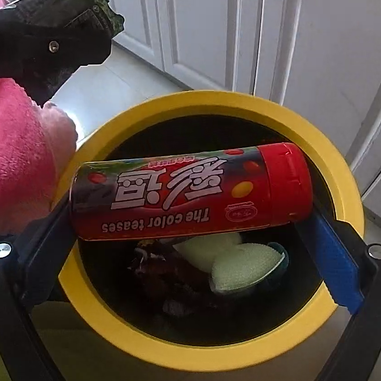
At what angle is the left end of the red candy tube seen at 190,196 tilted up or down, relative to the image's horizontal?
6 degrees down.
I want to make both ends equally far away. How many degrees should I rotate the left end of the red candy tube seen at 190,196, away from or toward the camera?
Turn it 1 degree toward the camera.
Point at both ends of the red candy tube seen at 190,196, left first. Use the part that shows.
69,205 and 310,178
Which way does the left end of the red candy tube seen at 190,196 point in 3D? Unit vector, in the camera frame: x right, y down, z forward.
(-0.99, 0.11, 0.02)
